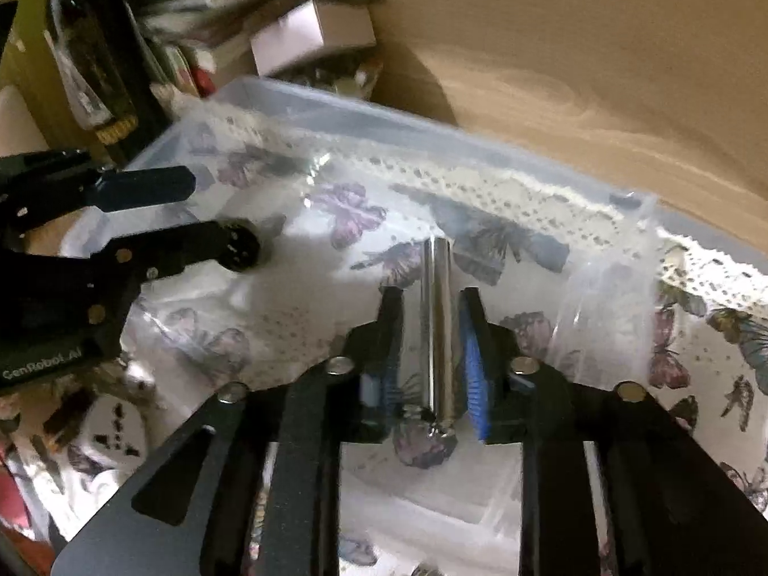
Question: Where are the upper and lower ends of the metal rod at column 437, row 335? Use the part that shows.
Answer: column 433, row 236 and column 440, row 433

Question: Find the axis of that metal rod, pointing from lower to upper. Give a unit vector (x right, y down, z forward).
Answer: x=0.05, y=-0.87, z=0.50

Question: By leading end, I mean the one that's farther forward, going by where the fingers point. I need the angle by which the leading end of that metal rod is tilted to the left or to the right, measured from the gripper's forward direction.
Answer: Left by 1 degree.

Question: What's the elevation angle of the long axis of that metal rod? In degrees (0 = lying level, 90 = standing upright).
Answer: 3 degrees.

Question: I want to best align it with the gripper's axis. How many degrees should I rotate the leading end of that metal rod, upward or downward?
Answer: Turn it down by 33 degrees.

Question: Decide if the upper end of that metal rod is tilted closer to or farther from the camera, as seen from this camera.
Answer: Farther.

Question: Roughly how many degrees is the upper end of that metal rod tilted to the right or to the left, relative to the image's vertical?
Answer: Left by 2 degrees.

